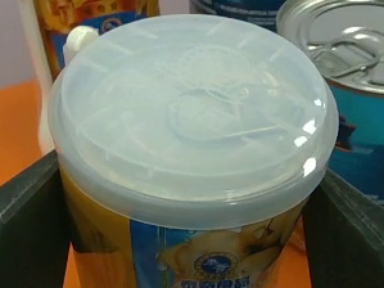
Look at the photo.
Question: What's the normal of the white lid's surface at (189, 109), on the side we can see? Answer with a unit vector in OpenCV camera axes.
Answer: [0.02, -0.65, -0.76]

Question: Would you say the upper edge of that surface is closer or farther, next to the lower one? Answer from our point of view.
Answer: farther

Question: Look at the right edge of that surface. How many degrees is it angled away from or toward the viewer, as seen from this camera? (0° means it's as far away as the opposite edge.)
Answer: away by 2 deg

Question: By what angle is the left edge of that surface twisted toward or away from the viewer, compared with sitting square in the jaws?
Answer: toward by 1 deg

